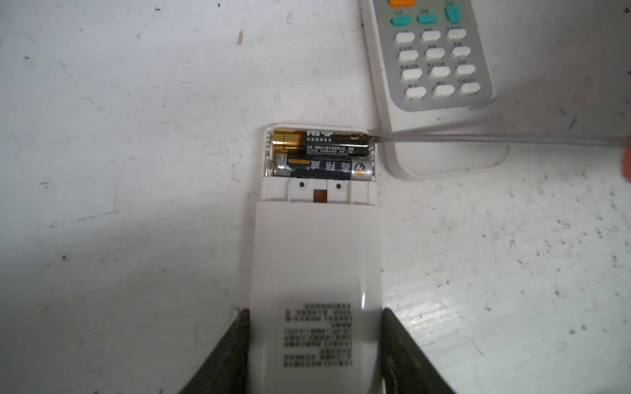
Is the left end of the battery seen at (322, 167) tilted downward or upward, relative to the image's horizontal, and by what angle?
Upward by 3 deg
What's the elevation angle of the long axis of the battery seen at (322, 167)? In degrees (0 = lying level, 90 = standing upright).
1 deg
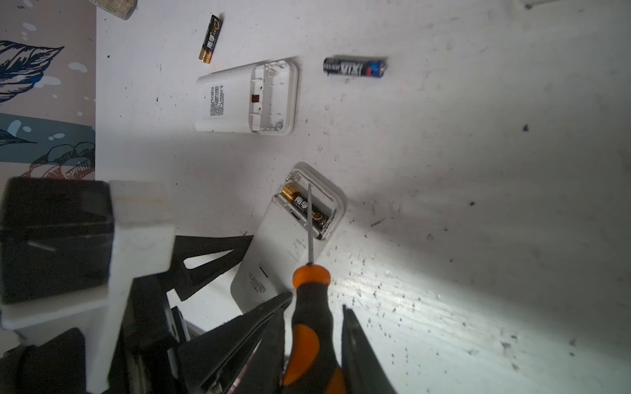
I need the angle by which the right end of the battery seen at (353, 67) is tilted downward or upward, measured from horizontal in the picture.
Downward by 5 deg
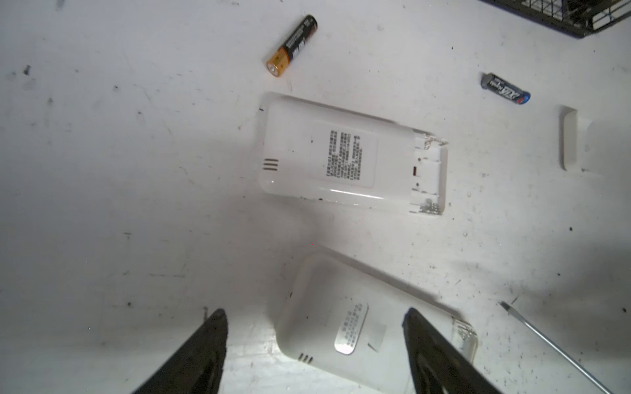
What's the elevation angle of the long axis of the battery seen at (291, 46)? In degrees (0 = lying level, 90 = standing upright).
1 deg
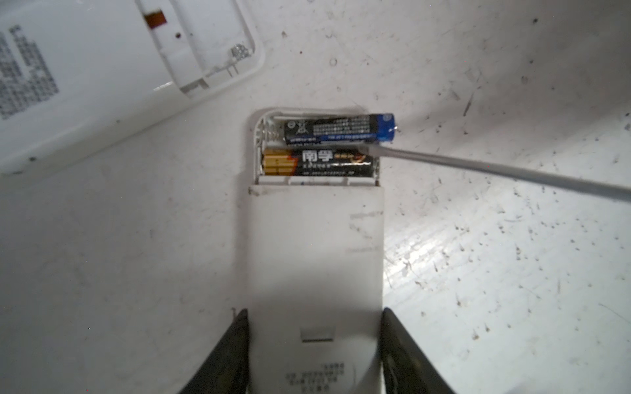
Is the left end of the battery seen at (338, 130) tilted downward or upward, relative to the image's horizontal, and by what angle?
Downward by 5 deg
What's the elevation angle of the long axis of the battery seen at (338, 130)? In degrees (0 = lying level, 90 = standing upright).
9 deg
